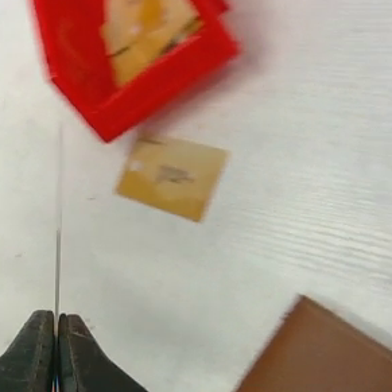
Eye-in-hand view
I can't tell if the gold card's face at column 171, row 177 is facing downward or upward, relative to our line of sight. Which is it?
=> upward
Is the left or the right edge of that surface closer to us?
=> the right edge
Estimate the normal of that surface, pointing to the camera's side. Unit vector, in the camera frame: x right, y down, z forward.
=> [-0.50, -0.23, -0.83]
